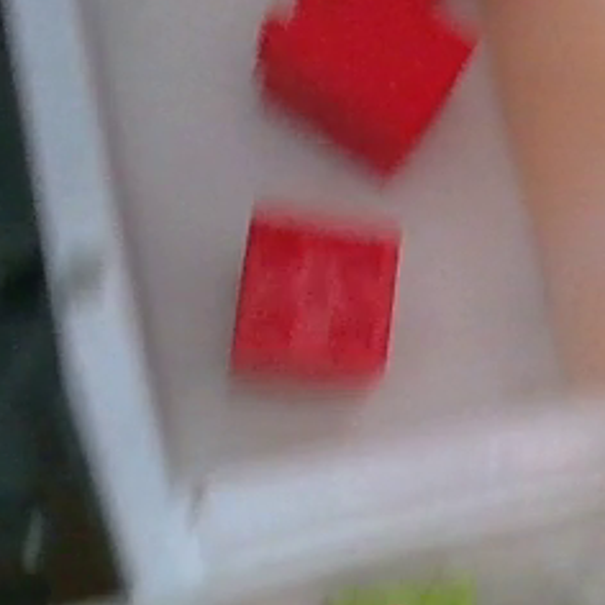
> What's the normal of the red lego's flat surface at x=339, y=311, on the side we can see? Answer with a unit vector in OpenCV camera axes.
(0.23, -0.34, -0.91)
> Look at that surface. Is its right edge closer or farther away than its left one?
Farther away
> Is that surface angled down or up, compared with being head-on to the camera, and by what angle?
Up by 20°
